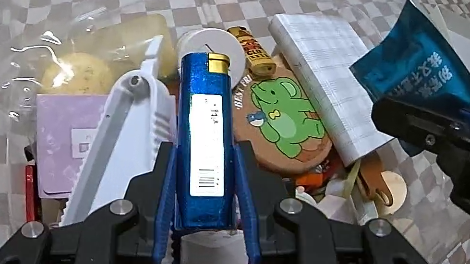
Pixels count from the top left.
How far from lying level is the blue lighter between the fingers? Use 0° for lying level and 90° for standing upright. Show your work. Ends: upper 205,52; lower 206,232
Axis, lower to upper (right, down, forward): (-0.04, -0.95, 0.30)
Up: (0.21, -0.32, -0.92)
Result: 1 degree.
